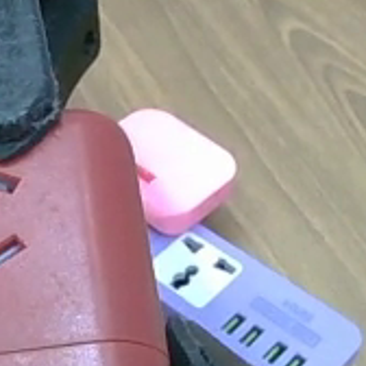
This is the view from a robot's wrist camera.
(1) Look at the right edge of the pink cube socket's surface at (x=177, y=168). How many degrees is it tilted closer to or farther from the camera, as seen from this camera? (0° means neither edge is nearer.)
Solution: 7° farther
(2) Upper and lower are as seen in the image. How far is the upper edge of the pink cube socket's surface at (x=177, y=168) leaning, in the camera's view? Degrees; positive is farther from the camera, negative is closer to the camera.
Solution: 43
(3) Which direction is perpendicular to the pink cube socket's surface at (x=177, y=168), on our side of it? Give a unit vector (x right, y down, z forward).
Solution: (0.09, -0.67, -0.74)
